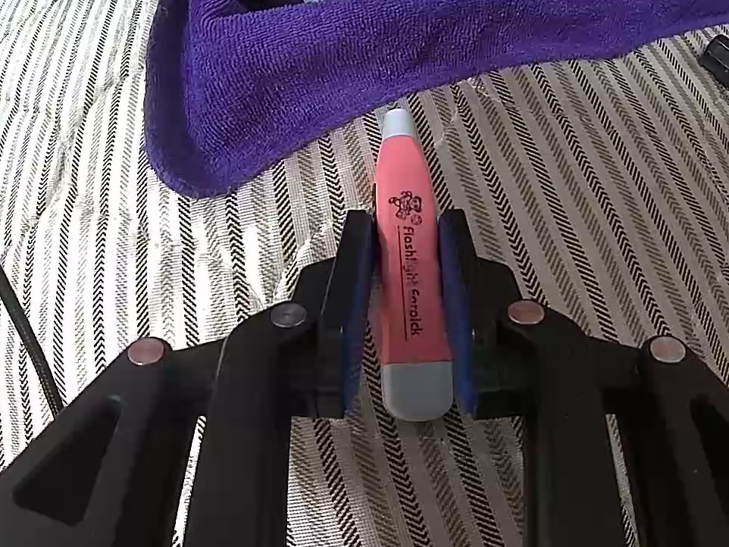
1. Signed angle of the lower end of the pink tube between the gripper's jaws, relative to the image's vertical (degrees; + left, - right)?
-3
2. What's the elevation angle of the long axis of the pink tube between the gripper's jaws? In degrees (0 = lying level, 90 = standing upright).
4 degrees
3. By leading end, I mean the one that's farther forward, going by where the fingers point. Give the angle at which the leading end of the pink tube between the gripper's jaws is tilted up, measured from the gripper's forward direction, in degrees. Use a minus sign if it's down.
41
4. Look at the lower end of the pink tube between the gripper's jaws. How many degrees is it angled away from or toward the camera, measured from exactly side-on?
16 degrees toward the camera
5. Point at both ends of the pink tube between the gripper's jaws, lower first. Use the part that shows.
x=418, y=421 and x=399, y=108
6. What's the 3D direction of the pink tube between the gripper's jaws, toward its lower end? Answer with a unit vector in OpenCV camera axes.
(0.02, 0.97, -0.23)
